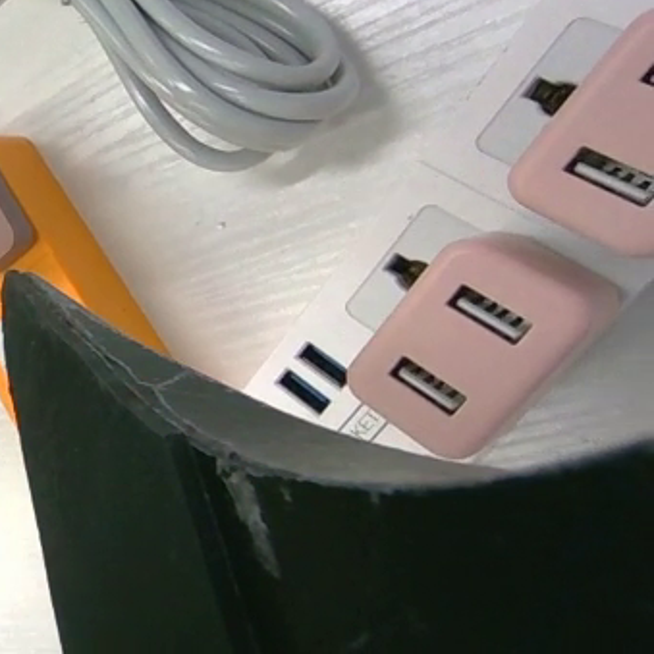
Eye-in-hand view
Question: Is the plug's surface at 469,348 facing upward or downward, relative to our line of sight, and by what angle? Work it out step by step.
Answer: Normal (right, down, forward): x=-0.32, y=0.09, z=-0.94
Result: down by 6 deg

